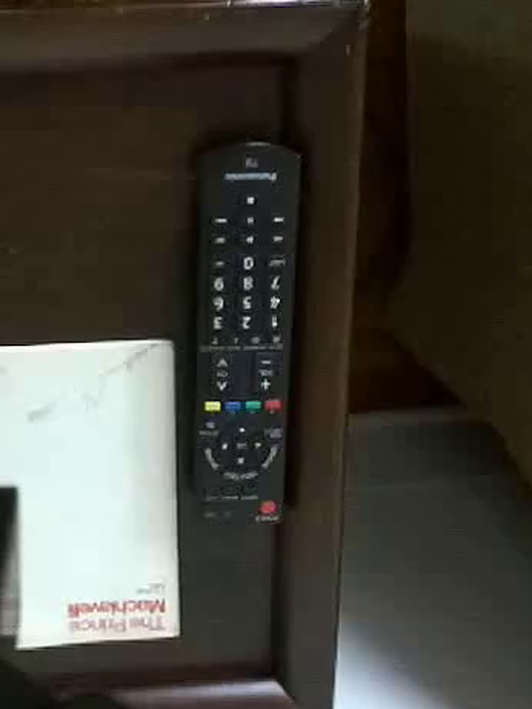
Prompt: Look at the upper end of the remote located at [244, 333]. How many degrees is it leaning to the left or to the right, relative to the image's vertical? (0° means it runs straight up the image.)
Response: 1 deg to the right

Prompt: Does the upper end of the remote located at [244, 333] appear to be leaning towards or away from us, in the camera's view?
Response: towards us

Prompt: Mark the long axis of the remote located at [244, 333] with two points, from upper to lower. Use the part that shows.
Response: [248, 142] and [239, 522]

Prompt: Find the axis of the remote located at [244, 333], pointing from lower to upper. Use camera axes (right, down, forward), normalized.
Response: [0.03, -0.95, -0.30]

